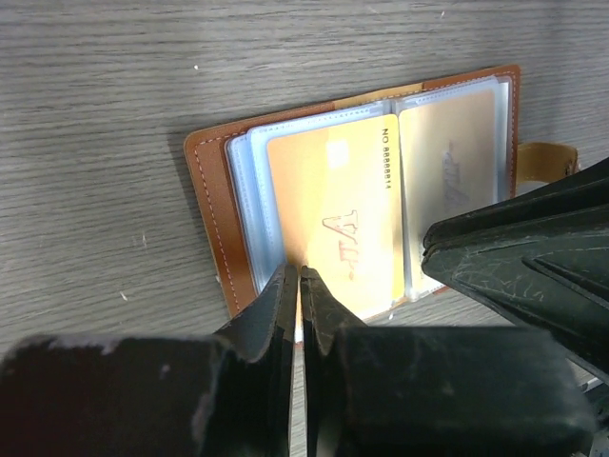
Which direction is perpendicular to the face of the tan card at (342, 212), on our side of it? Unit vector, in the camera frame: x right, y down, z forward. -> (0.37, 0.29, -0.88)
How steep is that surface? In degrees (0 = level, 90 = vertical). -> 2 degrees
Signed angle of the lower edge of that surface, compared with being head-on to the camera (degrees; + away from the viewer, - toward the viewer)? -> 16
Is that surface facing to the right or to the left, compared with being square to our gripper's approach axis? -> to the right
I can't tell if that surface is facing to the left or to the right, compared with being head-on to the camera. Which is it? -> to the right
